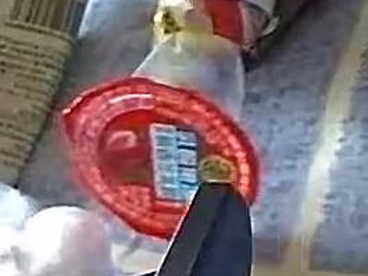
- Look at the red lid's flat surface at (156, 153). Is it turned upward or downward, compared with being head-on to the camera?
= Down.
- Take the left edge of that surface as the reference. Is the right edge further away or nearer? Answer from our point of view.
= Nearer.
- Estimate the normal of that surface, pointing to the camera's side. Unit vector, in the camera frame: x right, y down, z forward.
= [-0.23, 0.61, -0.76]
